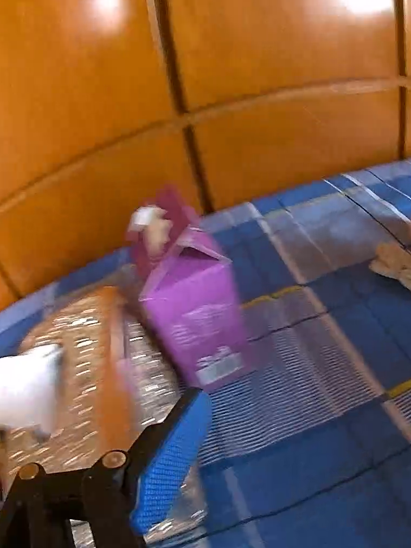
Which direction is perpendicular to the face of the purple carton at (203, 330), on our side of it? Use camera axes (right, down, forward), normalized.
x=0.31, y=0.52, z=-0.80
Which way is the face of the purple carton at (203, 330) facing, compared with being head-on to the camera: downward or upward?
Downward.
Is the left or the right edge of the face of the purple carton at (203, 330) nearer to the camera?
The left edge.
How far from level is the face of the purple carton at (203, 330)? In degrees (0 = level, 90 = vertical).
89°.
